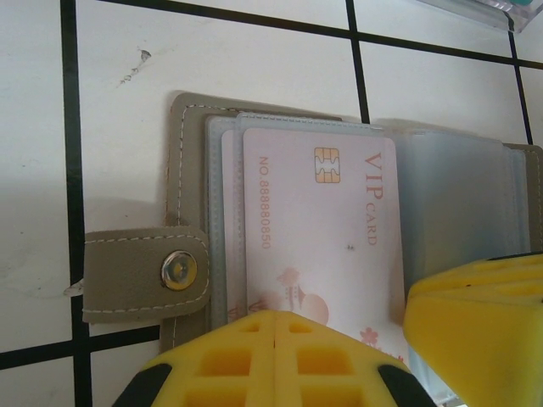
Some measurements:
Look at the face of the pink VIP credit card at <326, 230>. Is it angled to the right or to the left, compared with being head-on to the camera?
To the right.
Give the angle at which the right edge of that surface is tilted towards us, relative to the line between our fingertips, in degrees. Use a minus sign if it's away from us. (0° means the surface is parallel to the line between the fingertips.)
-20
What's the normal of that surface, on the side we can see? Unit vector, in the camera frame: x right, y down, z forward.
(0.34, -0.15, -0.93)
